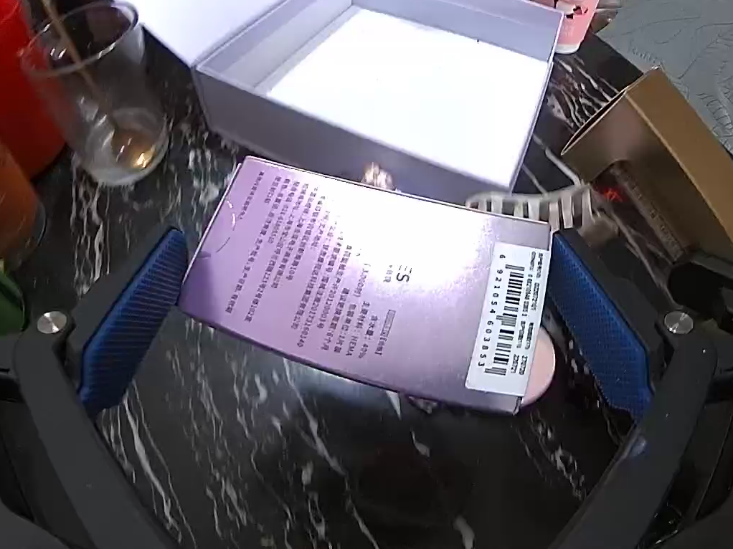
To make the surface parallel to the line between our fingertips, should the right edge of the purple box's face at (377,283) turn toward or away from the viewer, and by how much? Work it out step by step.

Normal (right, down, forward): (-0.08, -0.28, -0.96)
Line between the fingertips: (1.00, 0.00, 0.03)
Result: Turn it away from the viewer by 6 degrees.

